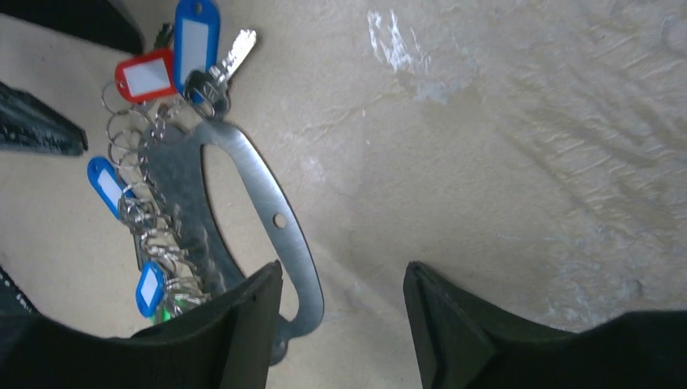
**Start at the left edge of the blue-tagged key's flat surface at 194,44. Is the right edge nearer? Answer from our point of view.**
yes

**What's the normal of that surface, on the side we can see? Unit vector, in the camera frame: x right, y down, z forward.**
x=-0.29, y=0.33, z=-0.90

